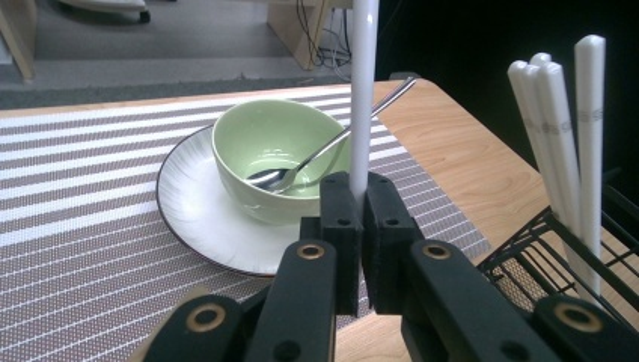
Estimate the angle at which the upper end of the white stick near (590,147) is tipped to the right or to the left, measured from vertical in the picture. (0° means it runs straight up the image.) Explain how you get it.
Ends: upper (590,35); lower (592,255)
Result: 1 deg to the left.
